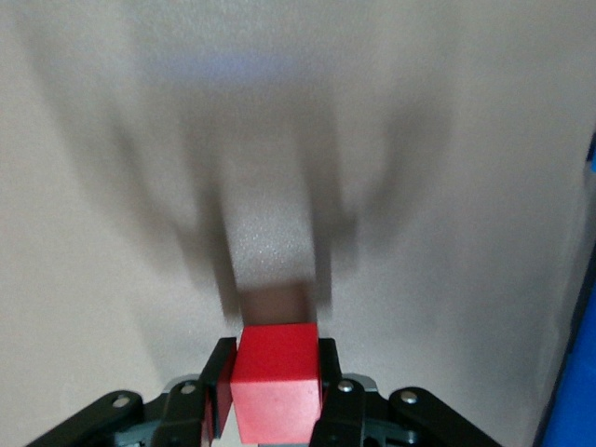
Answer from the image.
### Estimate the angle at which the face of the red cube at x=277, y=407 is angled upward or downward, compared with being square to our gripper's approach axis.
12 degrees downward

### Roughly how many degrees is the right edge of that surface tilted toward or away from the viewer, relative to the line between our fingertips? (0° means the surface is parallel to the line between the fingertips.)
1 degree toward the viewer

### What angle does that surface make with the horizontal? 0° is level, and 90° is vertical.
9 degrees

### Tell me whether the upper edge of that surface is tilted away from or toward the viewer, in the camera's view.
toward the viewer

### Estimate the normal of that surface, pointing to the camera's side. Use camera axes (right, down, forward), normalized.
[-0.02, 0.32, -0.95]

